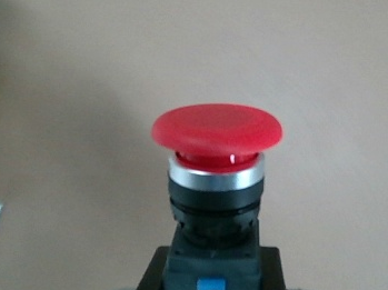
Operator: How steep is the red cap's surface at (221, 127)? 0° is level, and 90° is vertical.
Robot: 72°
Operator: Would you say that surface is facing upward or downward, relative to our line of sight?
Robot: up
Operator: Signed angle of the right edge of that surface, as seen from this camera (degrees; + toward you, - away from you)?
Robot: 5
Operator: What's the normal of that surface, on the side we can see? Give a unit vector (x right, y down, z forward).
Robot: (-0.05, -0.92, -0.38)
